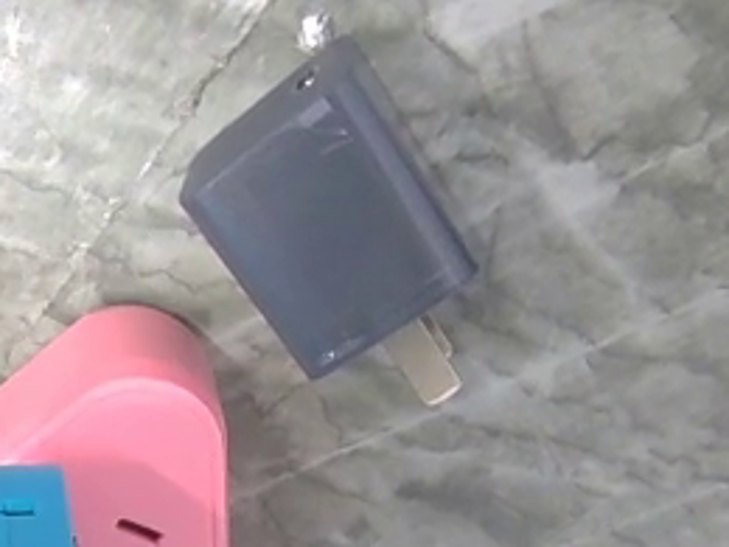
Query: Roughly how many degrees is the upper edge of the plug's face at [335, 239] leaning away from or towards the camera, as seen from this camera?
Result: 16 degrees towards
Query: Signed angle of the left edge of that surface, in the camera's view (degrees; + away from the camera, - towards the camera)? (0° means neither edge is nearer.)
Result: -2
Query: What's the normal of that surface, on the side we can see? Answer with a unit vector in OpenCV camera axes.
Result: (0.05, 0.30, -0.95)
